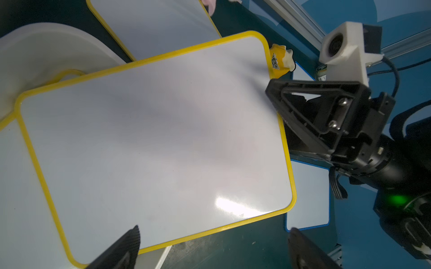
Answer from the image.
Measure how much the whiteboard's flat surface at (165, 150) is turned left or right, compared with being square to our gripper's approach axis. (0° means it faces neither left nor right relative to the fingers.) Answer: Right by 1 deg.
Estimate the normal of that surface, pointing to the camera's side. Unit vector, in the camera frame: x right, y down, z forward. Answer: [0.03, 0.06, -1.00]
